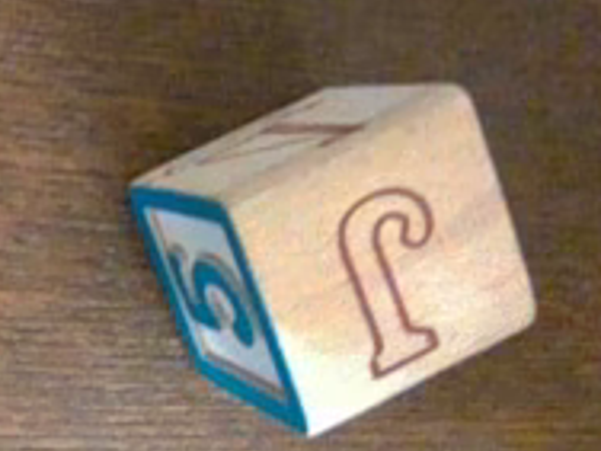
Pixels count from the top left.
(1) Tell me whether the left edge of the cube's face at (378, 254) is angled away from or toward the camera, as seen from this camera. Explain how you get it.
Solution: Normal (right, down, forward): (0.48, 0.09, -0.87)
Result: Toward the camera
